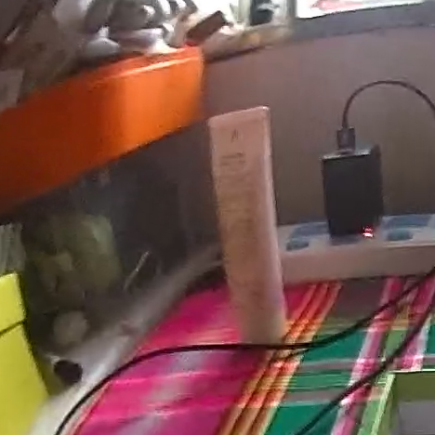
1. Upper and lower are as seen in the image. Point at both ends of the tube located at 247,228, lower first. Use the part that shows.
265,345 and 238,110
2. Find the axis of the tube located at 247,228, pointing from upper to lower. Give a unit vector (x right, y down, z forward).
x=0.19, y=0.97, z=0.14
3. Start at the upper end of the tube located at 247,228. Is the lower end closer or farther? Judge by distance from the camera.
farther
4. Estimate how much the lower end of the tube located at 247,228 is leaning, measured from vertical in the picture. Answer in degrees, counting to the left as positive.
-6
